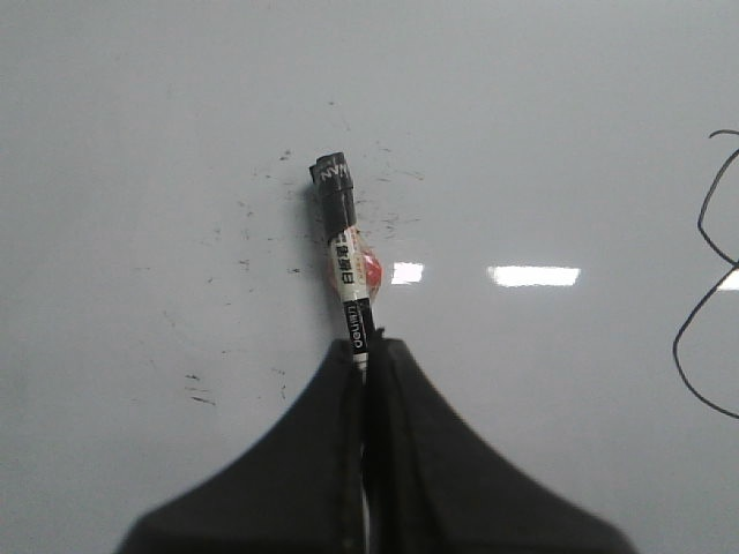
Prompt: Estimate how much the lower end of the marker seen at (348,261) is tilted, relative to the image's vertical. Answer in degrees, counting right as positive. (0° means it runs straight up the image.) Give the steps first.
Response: Ends: lower (369,368); upper (327,154)
Result: 11

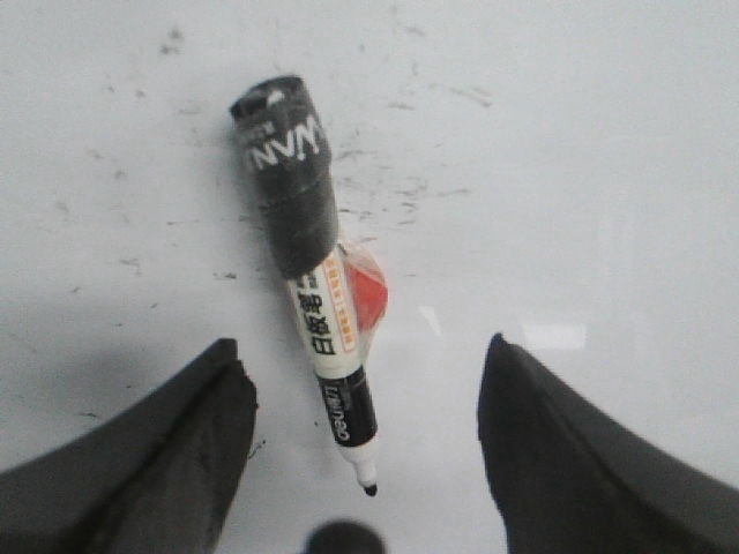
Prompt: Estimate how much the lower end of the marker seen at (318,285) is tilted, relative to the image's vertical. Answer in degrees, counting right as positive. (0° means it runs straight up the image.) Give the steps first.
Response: Ends: lower (374,495); upper (263,81)
Result: 15

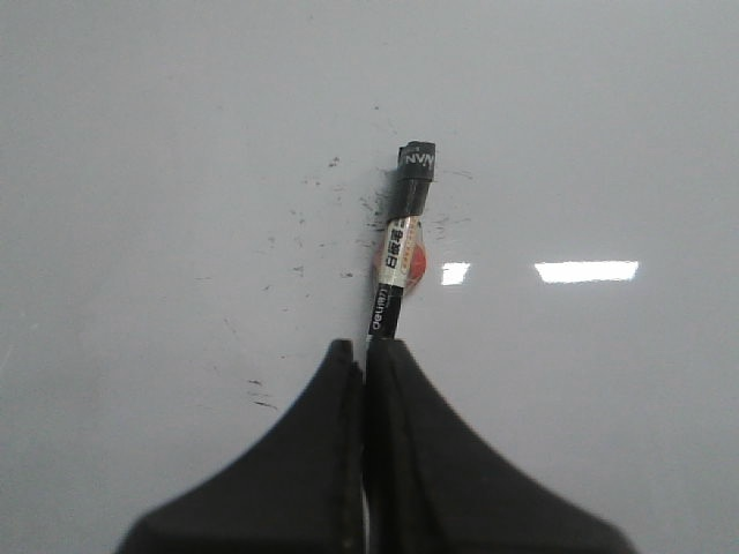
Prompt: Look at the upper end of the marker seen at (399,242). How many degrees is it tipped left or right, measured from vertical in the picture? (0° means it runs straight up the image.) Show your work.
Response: Ends: upper (420,141); lower (378,343)
Result: right by 12°

